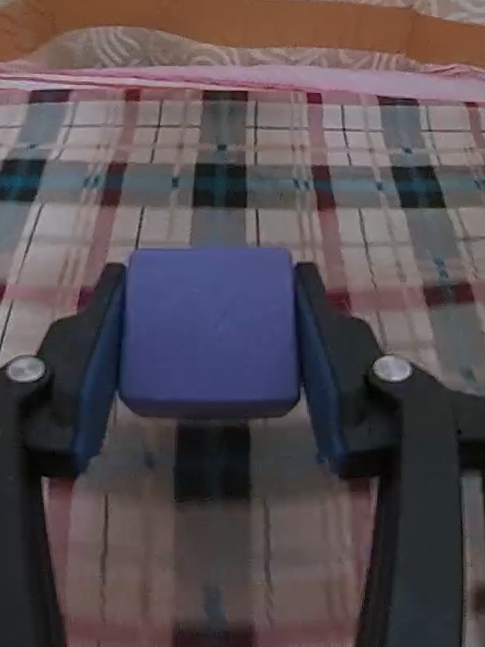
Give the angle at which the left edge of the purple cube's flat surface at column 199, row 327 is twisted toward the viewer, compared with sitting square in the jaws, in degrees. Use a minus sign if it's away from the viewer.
0
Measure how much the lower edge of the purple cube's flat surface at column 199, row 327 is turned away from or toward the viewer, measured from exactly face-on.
toward by 19 deg
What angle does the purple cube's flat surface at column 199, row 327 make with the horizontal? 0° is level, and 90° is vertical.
6 deg
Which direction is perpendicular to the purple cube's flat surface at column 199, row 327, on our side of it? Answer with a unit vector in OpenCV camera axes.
[0.07, -0.33, -0.94]
